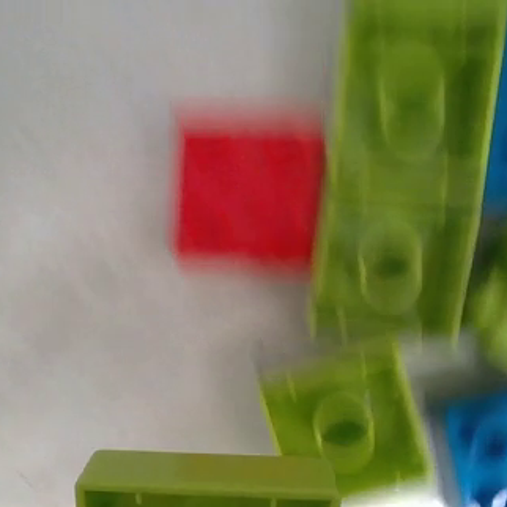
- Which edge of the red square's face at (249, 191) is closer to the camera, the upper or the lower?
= lower
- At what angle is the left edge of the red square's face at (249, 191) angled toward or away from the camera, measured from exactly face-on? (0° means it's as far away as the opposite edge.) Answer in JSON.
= {"direction": "away", "degrees": 3}
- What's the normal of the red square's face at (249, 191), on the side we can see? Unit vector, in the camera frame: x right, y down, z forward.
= x=-0.05, y=-0.09, z=-0.99
